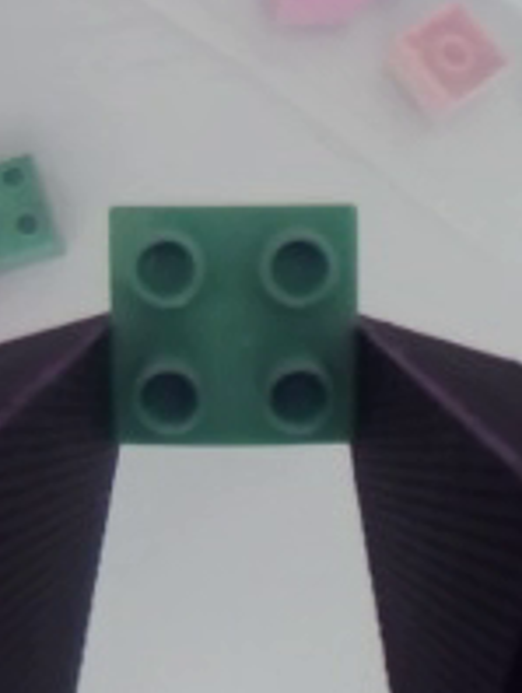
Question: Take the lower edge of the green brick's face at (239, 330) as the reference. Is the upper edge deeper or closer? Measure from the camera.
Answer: Closer

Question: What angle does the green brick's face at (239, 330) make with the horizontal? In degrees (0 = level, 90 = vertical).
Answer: 17°

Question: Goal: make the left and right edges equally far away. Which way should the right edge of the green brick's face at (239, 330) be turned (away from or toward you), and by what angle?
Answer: 0°

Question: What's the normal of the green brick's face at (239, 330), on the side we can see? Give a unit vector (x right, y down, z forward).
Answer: (0.03, 0.20, -0.98)

